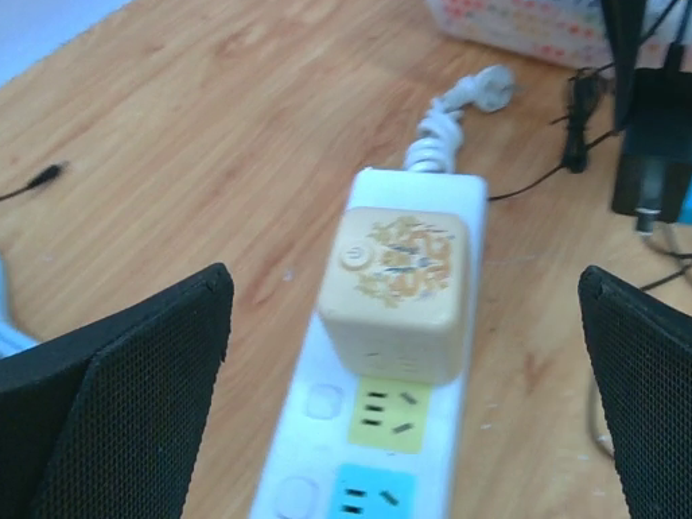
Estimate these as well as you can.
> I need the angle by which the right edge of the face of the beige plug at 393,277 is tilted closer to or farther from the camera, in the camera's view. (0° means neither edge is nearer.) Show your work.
Normal (right, down, forward): [-0.18, -0.54, -0.82]
Result: 8 deg closer
